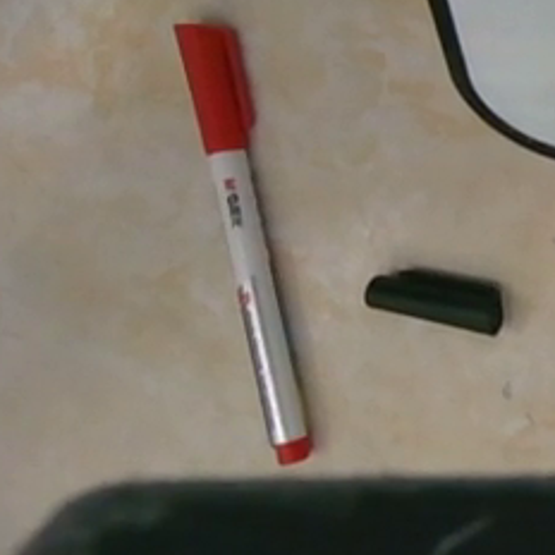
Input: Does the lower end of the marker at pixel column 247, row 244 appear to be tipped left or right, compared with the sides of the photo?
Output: right
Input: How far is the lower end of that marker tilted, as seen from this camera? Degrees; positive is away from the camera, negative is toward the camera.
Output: 0
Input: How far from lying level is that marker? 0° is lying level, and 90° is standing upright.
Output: 0°
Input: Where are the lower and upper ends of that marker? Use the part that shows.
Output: column 291, row 464 and column 204, row 22
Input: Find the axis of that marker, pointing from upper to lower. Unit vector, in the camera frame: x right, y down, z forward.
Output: (0.20, 0.98, 0.03)
